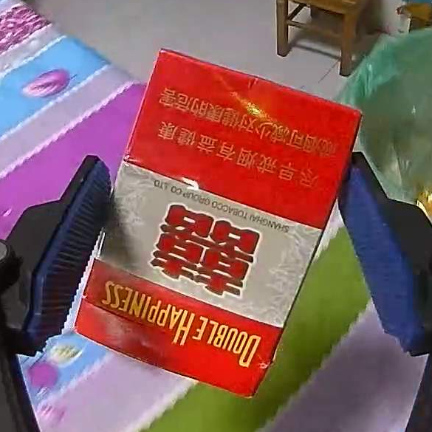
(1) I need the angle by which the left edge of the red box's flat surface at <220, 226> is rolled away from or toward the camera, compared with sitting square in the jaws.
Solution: away from the camera by 7 degrees
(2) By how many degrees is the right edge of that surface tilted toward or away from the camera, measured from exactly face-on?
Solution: toward the camera by 6 degrees
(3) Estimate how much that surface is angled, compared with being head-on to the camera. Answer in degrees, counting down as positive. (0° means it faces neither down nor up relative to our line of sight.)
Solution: 9
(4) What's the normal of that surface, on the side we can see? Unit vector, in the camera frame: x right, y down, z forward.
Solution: x=-0.12, y=0.14, z=-0.98
